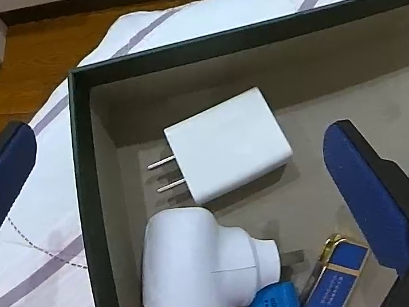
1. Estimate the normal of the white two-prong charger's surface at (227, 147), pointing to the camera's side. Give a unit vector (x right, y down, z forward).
[-0.06, -0.16, -0.98]
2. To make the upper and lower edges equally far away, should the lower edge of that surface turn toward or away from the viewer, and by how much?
turn it away from the viewer by 10 degrees
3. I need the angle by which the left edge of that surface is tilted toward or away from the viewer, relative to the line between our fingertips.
away from the viewer by 9 degrees
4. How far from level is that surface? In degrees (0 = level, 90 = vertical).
3 degrees
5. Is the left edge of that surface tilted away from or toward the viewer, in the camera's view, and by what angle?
0 degrees
